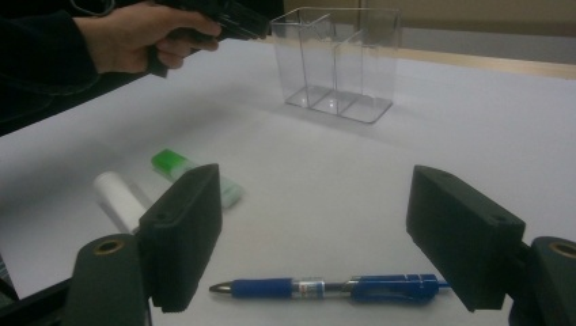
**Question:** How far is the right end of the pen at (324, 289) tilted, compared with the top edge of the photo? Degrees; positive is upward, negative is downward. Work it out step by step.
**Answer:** Ends: right (449, 288); left (209, 288)
Result: 0

